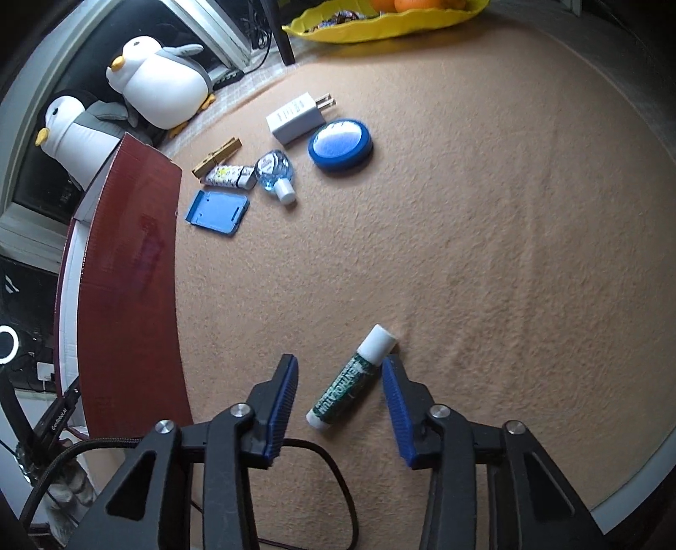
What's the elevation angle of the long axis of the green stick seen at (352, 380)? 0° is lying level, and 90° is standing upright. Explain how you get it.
Ends: upper (388, 330); lower (313, 428)
Axis, lower to upper (right, down, forward): [0.58, -0.81, 0.08]
Up: [-0.34, -0.26, -0.91]
Result: 4 degrees.

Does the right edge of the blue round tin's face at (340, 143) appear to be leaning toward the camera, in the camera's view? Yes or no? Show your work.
Normal (right, down, forward): [-0.34, -0.22, -0.92]
Result: Yes.

